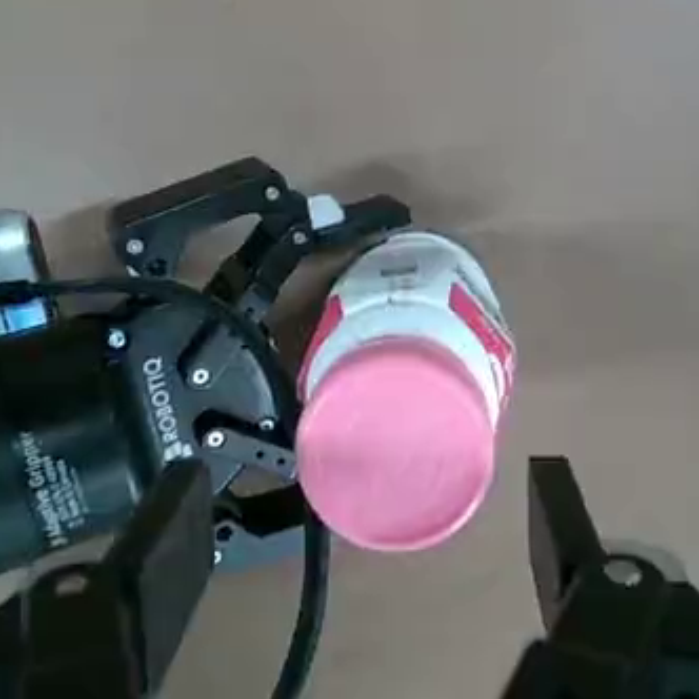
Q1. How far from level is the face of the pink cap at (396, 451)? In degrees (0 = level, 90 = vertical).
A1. 11°

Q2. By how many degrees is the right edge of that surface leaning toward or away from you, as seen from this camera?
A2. 0°

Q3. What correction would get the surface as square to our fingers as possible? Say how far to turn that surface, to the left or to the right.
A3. turn it 2° left

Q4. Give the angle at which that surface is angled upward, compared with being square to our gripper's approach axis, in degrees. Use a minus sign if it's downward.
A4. 15

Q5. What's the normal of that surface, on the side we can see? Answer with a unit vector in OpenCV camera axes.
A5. [-0.06, 0.04, -1.00]

